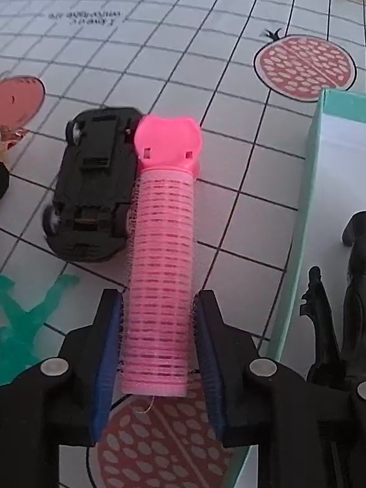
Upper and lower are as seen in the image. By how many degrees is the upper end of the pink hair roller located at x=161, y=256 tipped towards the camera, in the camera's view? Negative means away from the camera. -17
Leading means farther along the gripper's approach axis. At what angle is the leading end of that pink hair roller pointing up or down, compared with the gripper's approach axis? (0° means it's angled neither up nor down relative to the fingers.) 53° up
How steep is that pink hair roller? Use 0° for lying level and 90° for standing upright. 6°
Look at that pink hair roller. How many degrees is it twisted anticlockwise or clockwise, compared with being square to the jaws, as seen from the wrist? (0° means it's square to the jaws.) 6° clockwise
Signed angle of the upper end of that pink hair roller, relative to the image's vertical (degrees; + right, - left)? 4
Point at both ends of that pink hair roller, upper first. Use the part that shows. x=171, y=116 and x=150, y=395
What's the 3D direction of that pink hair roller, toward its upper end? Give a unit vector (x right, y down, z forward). [0.05, -0.96, 0.29]
